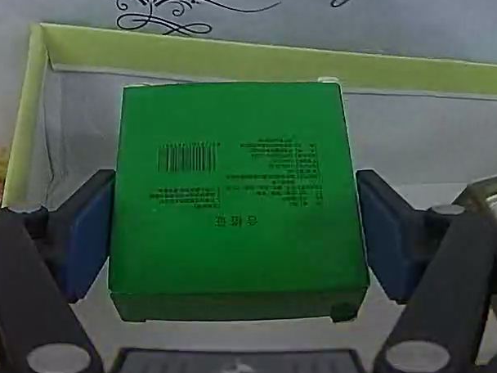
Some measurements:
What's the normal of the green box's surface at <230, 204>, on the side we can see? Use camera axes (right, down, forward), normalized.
[0.03, -0.35, -0.94]
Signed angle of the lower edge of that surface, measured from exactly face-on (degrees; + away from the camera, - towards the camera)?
-19
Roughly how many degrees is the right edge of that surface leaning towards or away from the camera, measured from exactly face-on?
0 degrees
